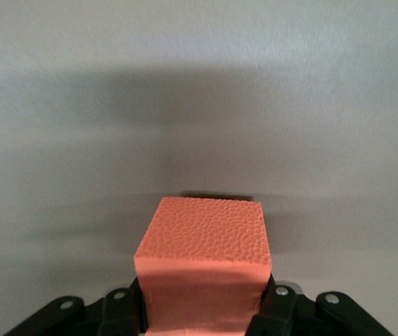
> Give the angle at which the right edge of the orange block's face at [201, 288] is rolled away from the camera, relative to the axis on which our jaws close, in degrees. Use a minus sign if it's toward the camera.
0
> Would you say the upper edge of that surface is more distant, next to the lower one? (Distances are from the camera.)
no
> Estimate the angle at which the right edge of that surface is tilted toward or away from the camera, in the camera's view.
5° toward
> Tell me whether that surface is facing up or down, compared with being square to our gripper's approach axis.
down
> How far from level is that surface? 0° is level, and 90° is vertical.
6°
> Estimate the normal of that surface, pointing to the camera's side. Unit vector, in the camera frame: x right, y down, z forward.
x=-0.08, y=0.39, z=-0.92
